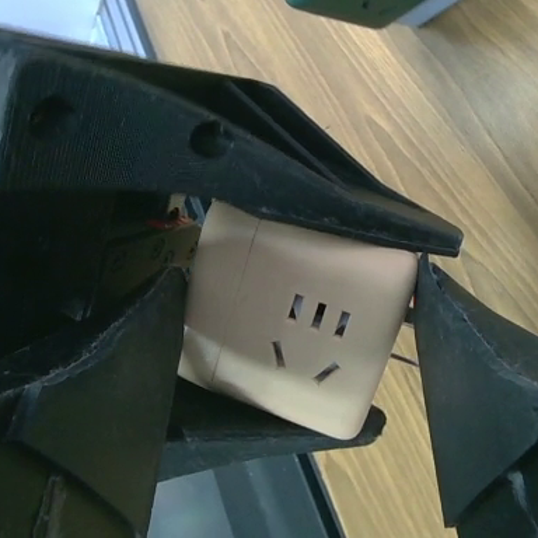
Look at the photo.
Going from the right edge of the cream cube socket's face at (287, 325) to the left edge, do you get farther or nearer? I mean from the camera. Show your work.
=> Normal (right, down, forward): [-0.21, 0.19, -0.96]
Result: Farther.
